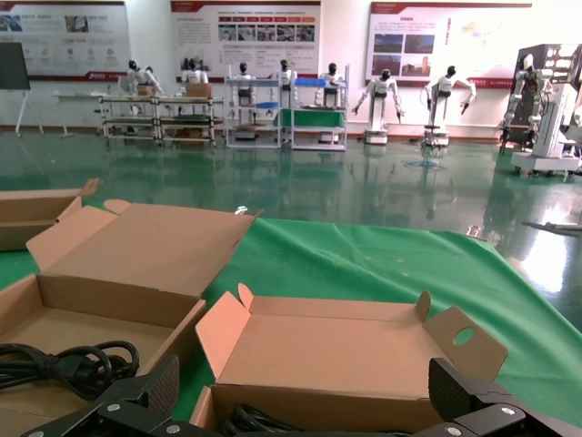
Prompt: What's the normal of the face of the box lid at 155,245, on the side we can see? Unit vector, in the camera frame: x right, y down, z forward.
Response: (0.01, -0.90, -0.44)

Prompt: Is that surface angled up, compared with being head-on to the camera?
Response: Yes

